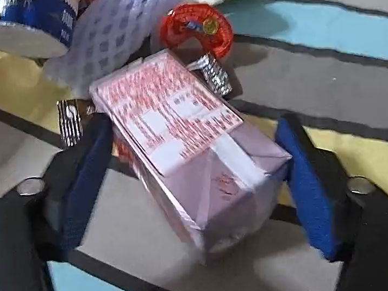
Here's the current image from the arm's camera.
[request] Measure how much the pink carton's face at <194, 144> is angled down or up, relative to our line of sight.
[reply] up by 29°
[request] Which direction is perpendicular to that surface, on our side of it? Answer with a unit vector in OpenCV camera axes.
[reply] x=-0.09, y=-0.48, z=-0.87
